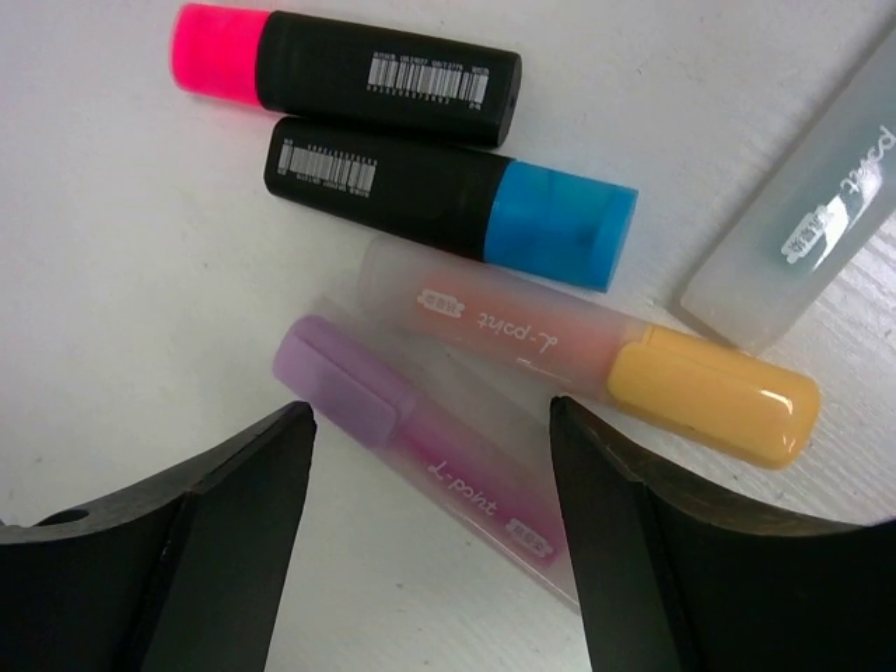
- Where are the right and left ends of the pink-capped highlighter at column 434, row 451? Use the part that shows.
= column 593, row 575 and column 285, row 335
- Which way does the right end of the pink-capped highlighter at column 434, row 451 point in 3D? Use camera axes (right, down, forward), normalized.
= x=0.79, y=0.59, z=-0.15
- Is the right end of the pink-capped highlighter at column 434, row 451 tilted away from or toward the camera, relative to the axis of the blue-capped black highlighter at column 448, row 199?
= away from the camera
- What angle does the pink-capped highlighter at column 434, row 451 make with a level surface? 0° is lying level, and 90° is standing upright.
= 4 degrees
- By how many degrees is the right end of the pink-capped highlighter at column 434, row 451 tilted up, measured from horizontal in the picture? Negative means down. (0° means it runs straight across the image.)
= -38
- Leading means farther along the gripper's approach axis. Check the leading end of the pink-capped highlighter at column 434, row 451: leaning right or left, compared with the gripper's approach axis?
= left
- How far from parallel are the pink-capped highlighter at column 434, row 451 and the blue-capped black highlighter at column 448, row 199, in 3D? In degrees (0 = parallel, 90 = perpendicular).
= 20 degrees
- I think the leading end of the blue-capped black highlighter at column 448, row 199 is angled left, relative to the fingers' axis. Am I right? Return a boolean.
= true
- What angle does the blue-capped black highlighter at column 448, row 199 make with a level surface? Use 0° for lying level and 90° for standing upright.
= 2 degrees
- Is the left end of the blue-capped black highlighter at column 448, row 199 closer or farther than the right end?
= farther
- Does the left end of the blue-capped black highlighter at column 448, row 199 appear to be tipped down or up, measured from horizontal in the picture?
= up
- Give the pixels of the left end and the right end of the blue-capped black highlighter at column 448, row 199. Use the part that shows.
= column 268, row 152 and column 622, row 246
